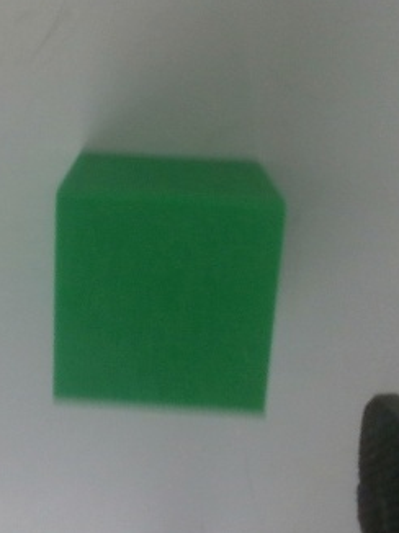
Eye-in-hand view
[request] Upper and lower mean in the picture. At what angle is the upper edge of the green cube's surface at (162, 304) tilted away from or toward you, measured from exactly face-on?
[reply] 20° toward me
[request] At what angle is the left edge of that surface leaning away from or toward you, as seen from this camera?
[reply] 0°
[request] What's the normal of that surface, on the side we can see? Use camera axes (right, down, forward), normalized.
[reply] x=0.04, y=0.29, z=-0.96
